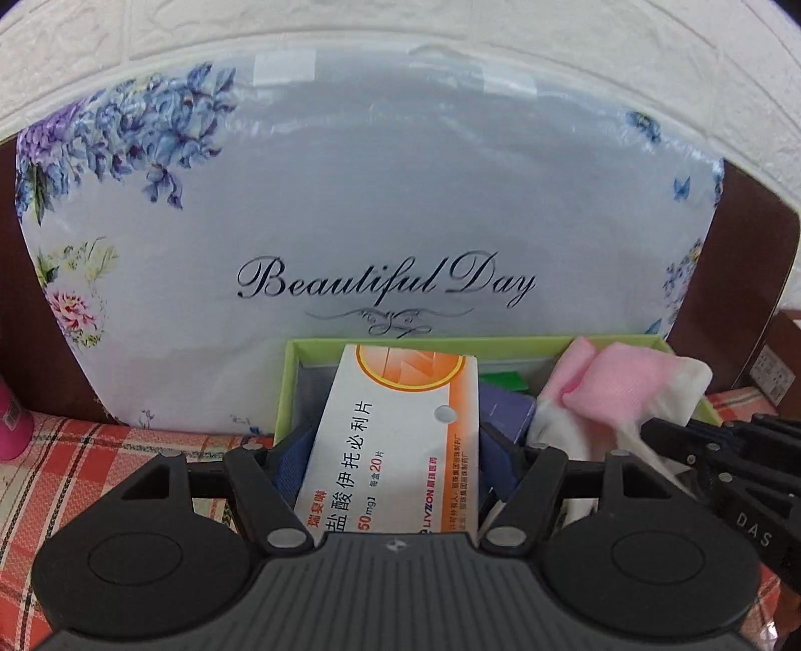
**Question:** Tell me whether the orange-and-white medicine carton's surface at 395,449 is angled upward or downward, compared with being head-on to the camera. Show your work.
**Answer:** Normal (right, down, forward): x=0.08, y=-0.71, z=-0.70
Result: up

